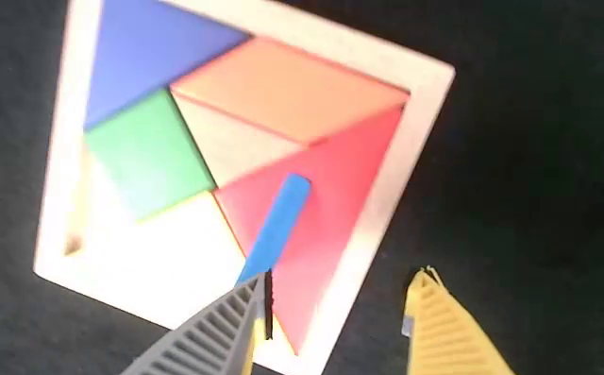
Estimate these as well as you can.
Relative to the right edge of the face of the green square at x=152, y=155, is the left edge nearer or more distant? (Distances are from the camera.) More distant.
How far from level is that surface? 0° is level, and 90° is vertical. 2 deg.
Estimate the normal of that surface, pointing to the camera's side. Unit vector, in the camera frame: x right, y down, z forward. [-0.15, 0.23, -0.96]
